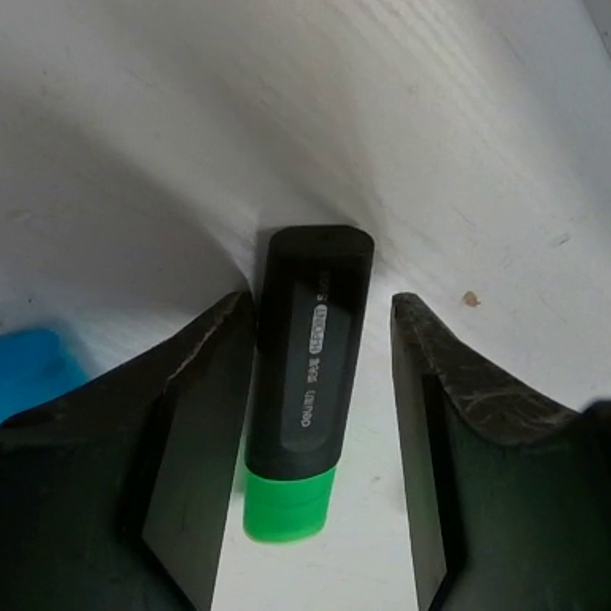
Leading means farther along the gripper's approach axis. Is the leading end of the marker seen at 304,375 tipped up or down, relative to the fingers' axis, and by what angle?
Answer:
up by 66°
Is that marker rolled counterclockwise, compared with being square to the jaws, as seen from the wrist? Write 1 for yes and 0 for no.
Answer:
0
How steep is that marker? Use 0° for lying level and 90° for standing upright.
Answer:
7°
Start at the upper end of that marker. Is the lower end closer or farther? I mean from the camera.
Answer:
farther
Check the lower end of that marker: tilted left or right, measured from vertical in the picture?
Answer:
left
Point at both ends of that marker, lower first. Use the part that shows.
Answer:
280,543 and 326,223
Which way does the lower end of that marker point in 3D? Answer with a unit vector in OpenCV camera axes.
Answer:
(-0.11, 0.83, 0.55)
